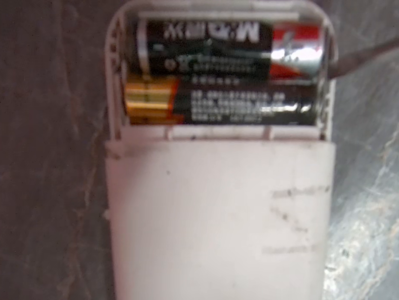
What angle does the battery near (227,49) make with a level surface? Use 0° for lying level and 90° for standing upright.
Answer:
2°
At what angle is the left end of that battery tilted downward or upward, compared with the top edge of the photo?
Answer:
Up by 3°
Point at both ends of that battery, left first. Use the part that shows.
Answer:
(129,44) and (325,54)
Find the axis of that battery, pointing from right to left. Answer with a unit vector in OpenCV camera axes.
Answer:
x=-1.00, y=-0.02, z=0.03
